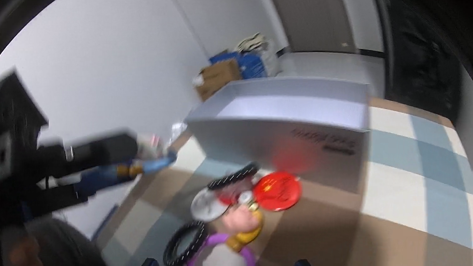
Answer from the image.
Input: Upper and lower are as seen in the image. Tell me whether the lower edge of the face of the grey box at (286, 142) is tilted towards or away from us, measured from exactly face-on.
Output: Away from us.
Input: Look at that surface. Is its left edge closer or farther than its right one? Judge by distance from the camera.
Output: Farther.
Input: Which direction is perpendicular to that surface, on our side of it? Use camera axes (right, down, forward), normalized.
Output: [-0.53, 0.59, -0.62]
